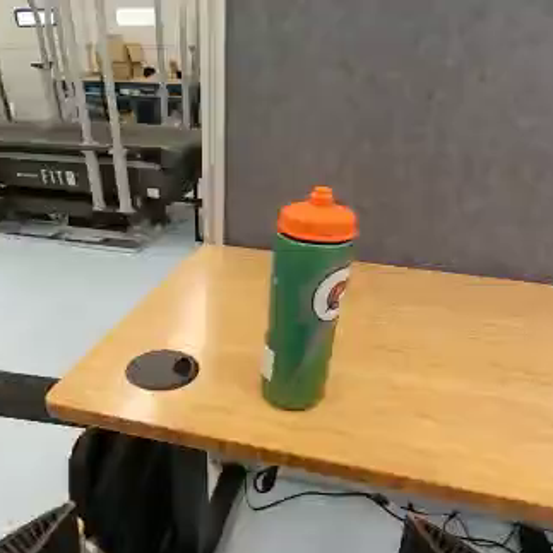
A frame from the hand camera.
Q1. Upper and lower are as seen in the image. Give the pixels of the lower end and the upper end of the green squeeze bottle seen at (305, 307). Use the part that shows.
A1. (292, 411) and (320, 187)

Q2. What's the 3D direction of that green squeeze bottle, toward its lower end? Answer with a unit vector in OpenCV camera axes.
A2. [-0.06, 0.95, 0.32]

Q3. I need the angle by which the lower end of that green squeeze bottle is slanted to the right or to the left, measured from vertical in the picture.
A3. 7 degrees left

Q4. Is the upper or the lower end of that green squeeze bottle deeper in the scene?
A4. lower

